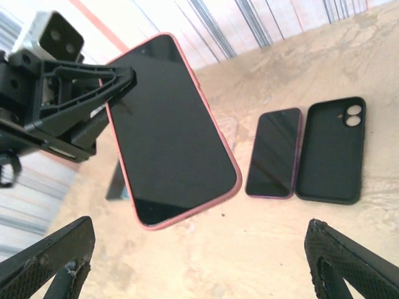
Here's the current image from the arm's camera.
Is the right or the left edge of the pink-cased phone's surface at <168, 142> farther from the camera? The left edge.
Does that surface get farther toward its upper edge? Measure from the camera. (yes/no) Yes.
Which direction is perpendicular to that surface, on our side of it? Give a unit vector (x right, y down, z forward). (-0.28, -0.33, -0.90)
